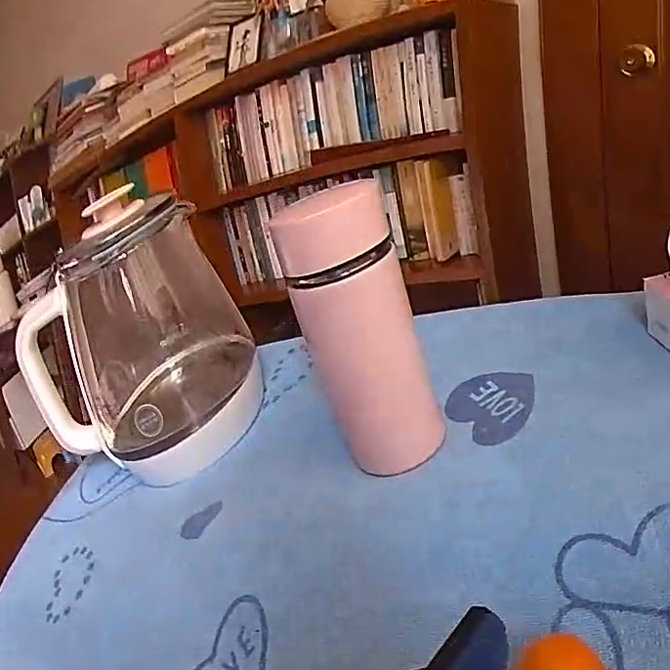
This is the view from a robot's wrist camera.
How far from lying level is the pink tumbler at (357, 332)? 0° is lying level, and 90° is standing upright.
88 degrees
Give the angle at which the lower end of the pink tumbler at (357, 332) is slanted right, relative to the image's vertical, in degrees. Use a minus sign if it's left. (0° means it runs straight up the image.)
16
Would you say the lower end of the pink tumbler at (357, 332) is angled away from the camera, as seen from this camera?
yep
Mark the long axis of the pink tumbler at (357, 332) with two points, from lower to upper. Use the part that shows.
(403, 472) and (324, 190)
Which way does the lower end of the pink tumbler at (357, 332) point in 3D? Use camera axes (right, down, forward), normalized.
x=0.30, y=0.87, z=0.38
